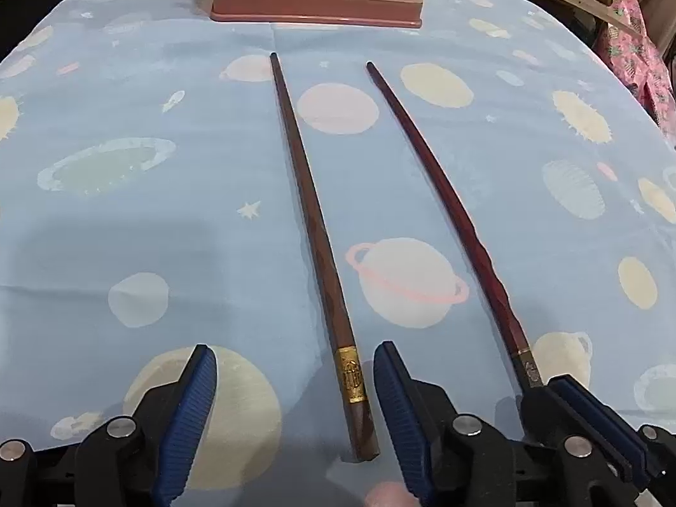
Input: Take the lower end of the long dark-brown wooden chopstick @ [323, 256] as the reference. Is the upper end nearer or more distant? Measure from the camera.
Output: more distant
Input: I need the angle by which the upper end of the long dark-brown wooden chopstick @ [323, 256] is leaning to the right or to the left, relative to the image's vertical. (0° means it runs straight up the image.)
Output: 13 degrees left
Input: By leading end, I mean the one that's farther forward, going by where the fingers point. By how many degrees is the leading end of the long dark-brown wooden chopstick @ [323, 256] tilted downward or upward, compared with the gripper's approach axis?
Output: 41 degrees up
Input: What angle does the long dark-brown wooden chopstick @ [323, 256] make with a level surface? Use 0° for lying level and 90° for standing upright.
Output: 1 degree
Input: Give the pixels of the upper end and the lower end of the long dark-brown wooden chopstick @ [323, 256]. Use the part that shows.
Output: [272, 53] and [368, 460]
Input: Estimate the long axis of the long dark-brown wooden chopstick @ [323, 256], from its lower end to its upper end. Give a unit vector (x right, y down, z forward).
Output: x=-0.22, y=-0.83, z=0.52
